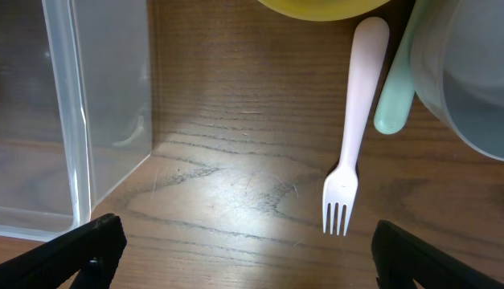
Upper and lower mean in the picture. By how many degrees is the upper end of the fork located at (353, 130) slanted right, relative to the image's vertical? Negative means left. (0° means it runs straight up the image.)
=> 11
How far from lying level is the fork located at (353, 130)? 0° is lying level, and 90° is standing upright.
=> 2°
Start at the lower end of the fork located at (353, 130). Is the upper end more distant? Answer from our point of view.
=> No
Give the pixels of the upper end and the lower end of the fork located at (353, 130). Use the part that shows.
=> (374, 17) and (332, 234)
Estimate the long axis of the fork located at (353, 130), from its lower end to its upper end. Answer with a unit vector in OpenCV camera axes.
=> (0.06, -0.94, -0.34)
